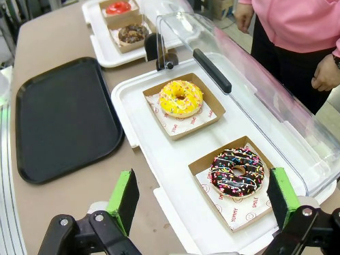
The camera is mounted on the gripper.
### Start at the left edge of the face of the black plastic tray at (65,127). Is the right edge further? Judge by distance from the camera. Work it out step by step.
Normal (right, down, forward): x=-0.10, y=-0.58, z=-0.81
Result: No.

